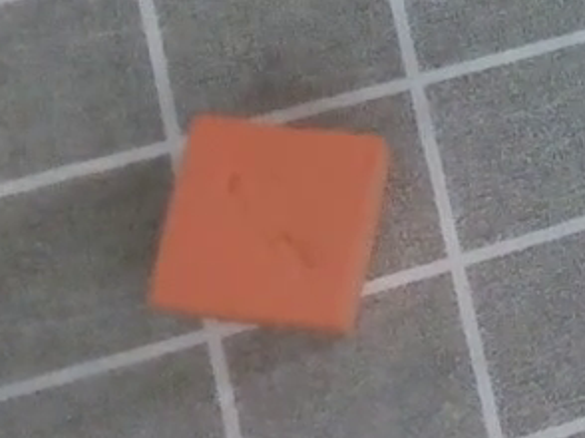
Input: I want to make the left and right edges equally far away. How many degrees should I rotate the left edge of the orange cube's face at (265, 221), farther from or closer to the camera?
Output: Turn it closer to the camera by 2°
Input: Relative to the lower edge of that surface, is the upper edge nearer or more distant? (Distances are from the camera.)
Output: More distant
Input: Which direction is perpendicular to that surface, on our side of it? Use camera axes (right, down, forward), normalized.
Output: (-0.03, -0.17, -0.98)
